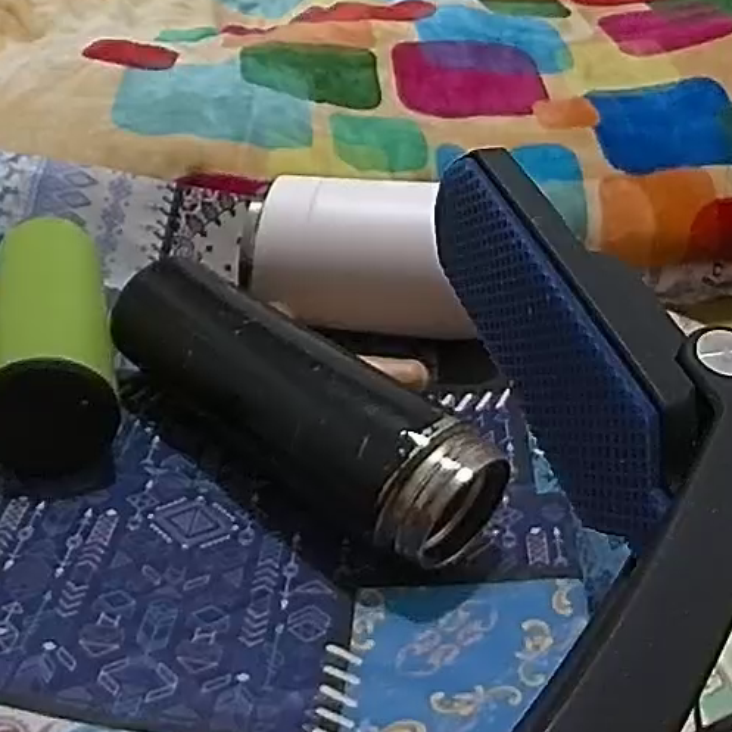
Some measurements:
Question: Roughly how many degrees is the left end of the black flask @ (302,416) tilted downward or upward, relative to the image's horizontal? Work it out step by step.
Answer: Ends: left (129,283); right (480,538)
Result: Upward by 36 deg.

